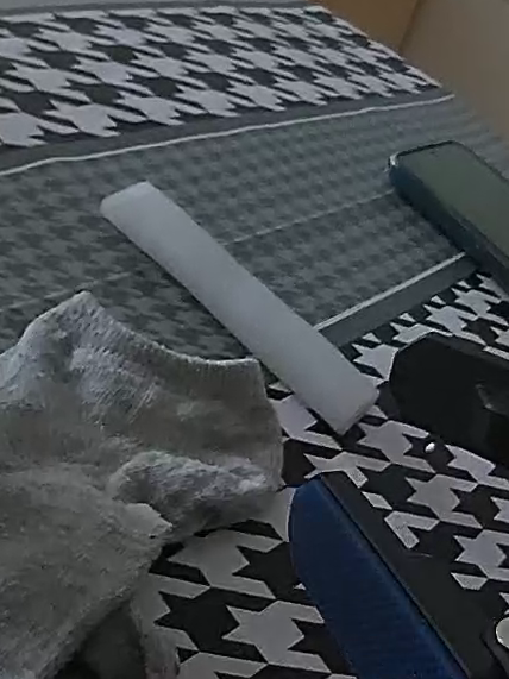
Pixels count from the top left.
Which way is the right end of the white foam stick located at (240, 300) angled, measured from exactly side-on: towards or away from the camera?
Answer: towards
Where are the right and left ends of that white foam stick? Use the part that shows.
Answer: (361, 418) and (114, 186)
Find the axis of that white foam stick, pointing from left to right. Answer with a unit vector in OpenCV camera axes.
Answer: (0.70, 0.67, -0.24)
